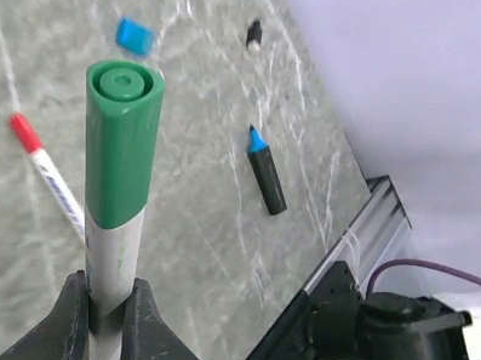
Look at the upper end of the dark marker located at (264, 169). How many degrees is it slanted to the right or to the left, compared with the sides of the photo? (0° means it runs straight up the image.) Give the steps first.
Ends: upper (250, 125); lower (278, 213)
Result: to the left by 18°

